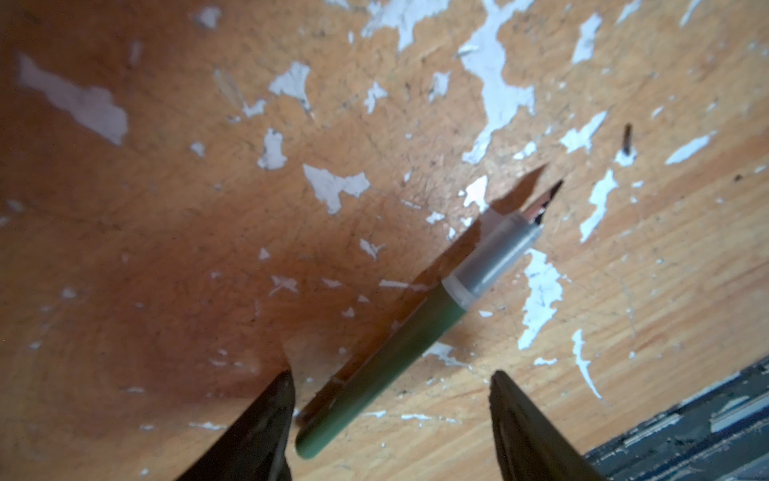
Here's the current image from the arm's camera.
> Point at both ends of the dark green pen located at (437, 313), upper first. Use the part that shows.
(565, 183) and (297, 452)
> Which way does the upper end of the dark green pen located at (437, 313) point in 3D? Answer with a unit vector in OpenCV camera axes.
[0.68, -0.71, -0.20]
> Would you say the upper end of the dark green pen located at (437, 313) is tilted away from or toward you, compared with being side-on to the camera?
toward
